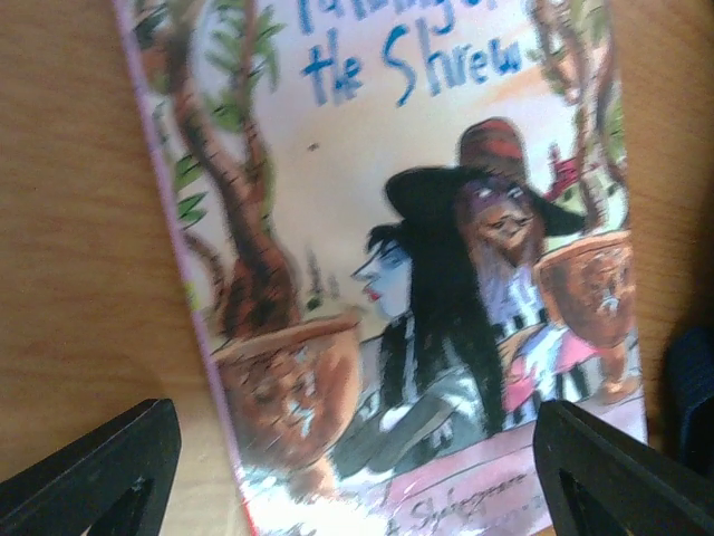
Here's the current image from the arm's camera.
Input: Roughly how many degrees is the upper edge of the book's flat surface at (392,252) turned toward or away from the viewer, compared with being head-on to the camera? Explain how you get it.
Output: Normal (right, down, forward): [0.35, 0.09, -0.93]
Result: 4° toward
